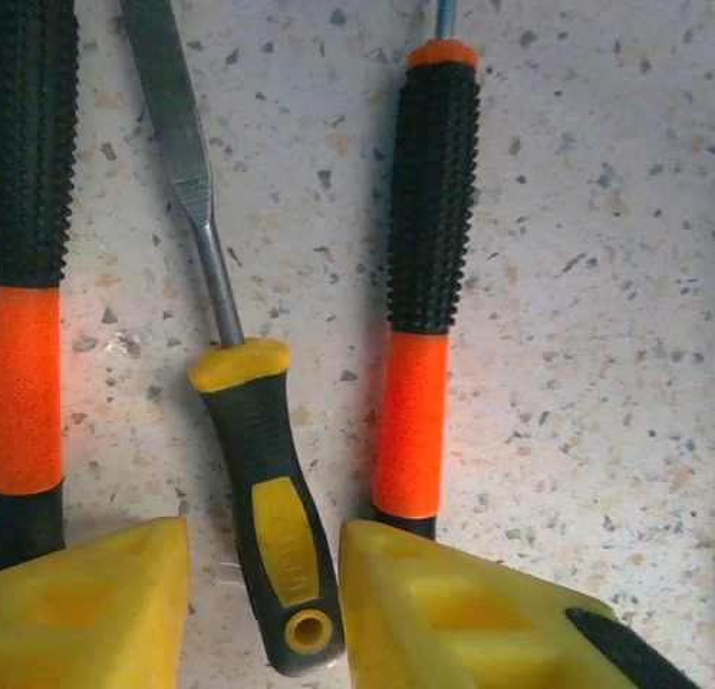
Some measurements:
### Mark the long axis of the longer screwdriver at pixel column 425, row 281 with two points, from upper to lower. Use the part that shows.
column 449, row 0 and column 402, row 532

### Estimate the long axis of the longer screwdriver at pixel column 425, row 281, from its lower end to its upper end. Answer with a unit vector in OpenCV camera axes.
(0.07, -0.98, -0.16)

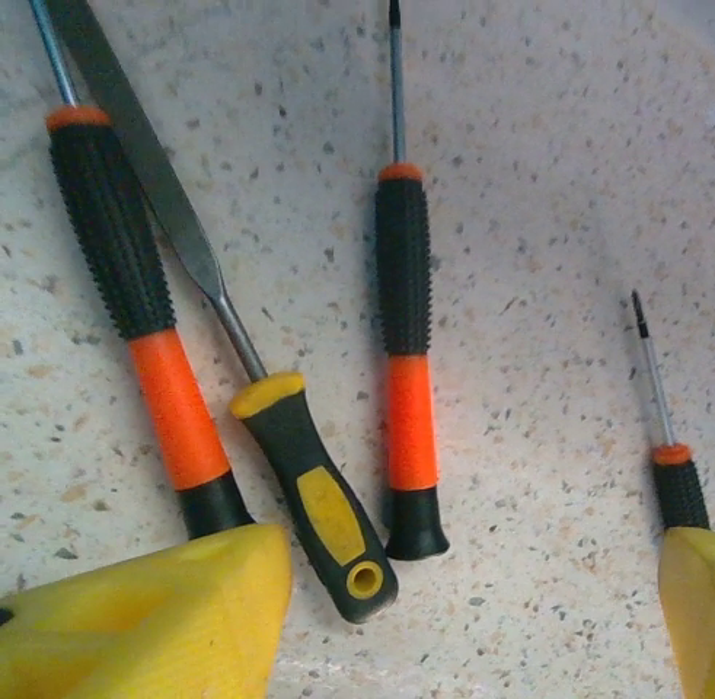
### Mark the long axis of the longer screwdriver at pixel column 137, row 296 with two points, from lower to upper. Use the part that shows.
column 223, row 534 and column 29, row 0

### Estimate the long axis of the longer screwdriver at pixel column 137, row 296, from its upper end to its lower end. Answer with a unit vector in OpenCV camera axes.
(0.30, 0.95, 0.05)

